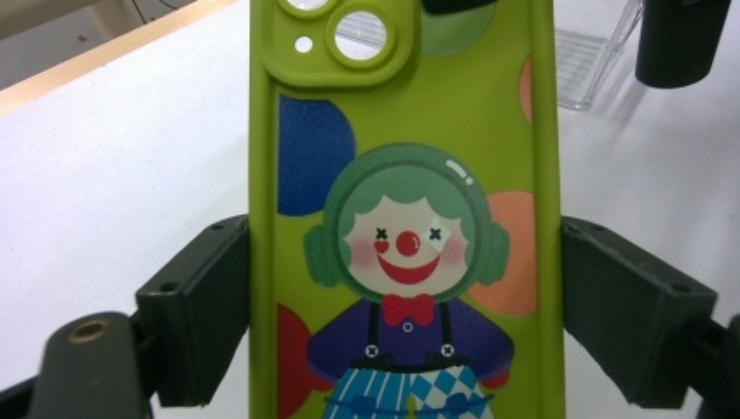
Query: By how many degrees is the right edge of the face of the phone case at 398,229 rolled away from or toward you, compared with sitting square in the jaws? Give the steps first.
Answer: Normal (right, down, forward): (0.00, -0.04, -1.00)
Line between the fingertips: (1.00, 0.00, 0.00)
Result: 0 degrees.
